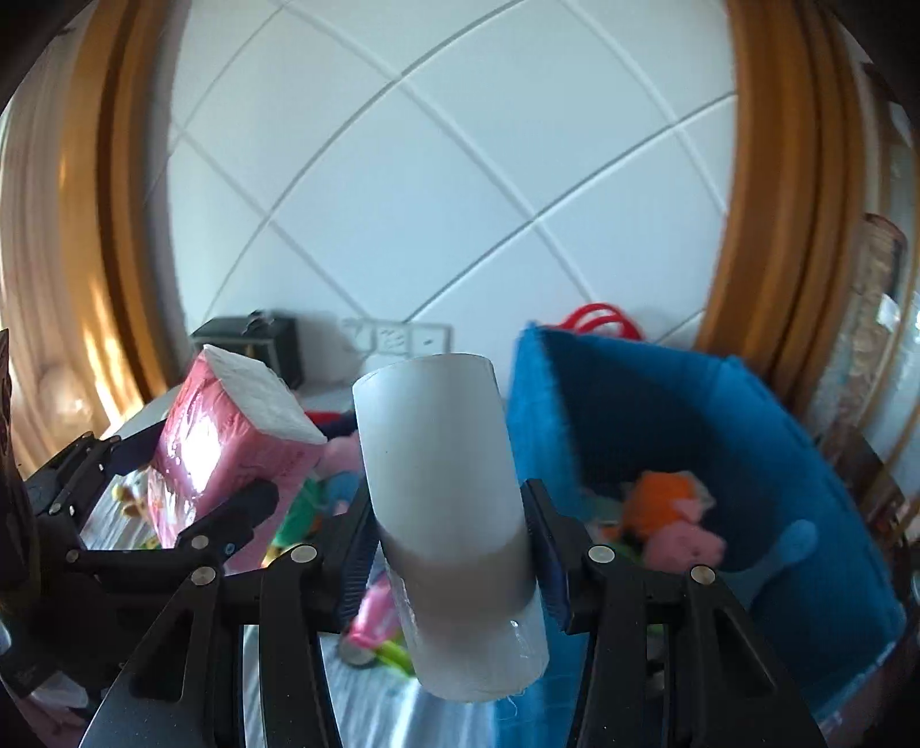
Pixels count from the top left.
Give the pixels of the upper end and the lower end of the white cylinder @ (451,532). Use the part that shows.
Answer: (413,359) and (493,699)
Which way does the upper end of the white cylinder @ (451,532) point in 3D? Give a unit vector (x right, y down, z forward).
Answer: (-0.22, -0.95, 0.21)
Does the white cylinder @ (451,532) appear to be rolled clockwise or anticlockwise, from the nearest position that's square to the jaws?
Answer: anticlockwise
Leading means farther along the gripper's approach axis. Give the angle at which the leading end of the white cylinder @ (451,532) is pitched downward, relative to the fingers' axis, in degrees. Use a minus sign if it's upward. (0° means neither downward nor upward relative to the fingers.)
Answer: -65
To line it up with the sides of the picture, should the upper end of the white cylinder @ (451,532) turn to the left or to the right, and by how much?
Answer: turn it right by 13°
